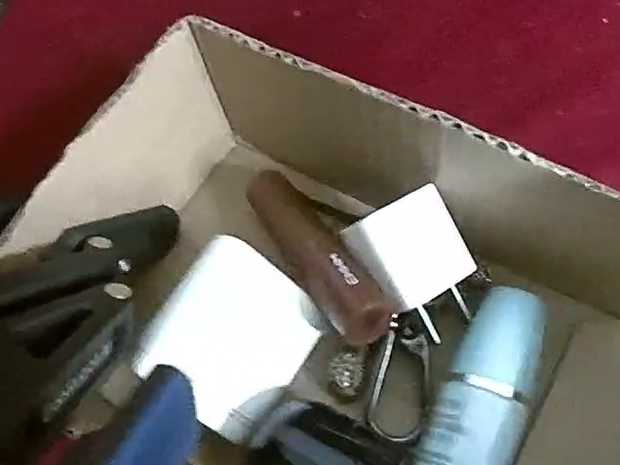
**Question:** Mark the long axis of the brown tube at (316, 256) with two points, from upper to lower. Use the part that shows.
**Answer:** (256, 172) and (379, 339)

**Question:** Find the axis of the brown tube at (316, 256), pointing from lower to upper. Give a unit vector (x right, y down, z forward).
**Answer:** (-0.47, -0.63, 0.62)

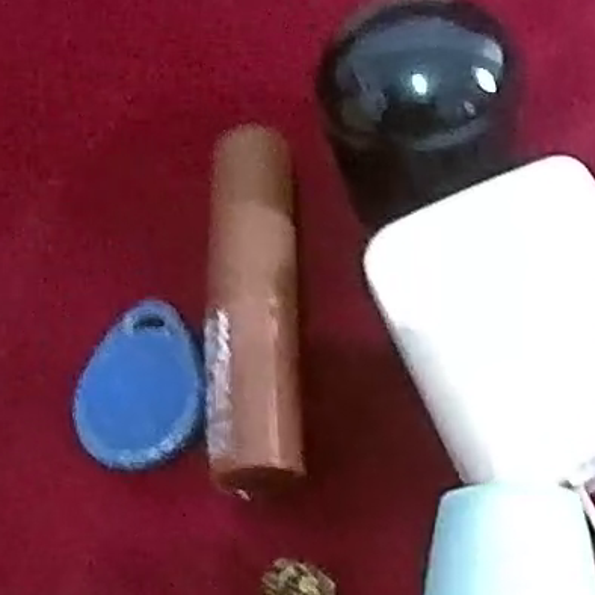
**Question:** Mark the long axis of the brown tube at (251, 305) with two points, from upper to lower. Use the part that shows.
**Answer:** (254, 124) and (256, 487)

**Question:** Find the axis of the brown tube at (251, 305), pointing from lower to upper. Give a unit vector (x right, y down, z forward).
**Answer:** (-0.04, -0.85, 0.52)

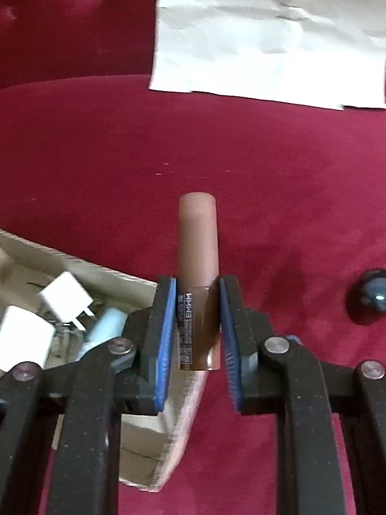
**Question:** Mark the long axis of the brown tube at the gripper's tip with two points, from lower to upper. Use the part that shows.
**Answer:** (198, 370) and (197, 192)

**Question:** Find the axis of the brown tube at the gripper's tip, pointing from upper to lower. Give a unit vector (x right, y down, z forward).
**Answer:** (0.00, 0.95, -0.31)

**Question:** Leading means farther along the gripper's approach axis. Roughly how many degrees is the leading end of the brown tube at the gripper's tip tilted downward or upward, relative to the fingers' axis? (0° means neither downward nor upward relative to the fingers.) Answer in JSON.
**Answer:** {"direction": "up", "degrees": 47}

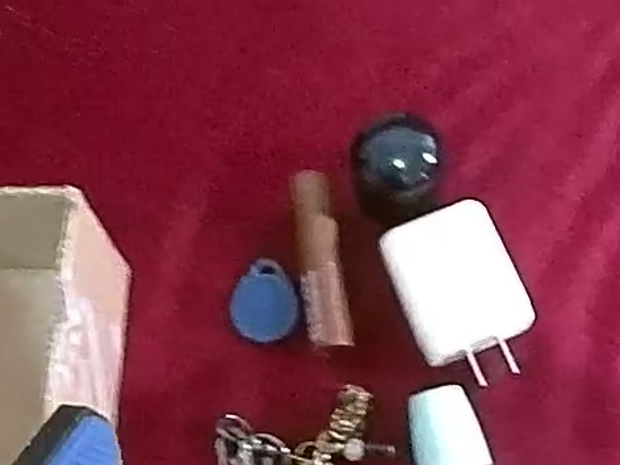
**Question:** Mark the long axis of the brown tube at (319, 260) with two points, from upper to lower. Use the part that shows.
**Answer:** (307, 171) and (332, 349)

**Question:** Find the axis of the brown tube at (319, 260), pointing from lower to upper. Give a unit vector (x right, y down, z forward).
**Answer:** (-0.12, -0.91, 0.40)

